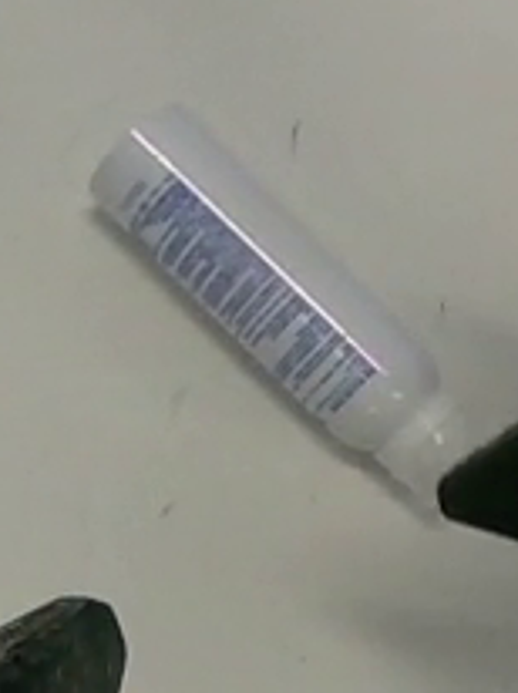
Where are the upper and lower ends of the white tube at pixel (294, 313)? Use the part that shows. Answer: (125, 136) and (453, 478)
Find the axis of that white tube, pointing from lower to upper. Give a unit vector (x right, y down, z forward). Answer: [-0.69, -0.72, 0.07]
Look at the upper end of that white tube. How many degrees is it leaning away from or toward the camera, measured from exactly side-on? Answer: away by 4°
